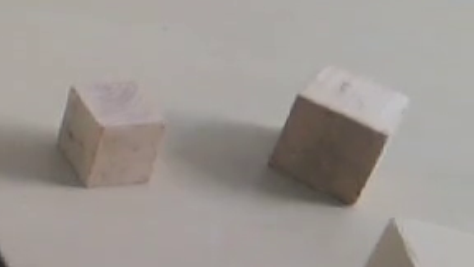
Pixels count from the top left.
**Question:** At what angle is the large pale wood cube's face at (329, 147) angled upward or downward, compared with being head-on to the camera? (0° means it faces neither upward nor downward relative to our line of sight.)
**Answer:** down by 26 degrees

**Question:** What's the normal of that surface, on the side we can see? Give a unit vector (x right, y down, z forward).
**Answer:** x=-0.34, y=0.41, z=-0.84

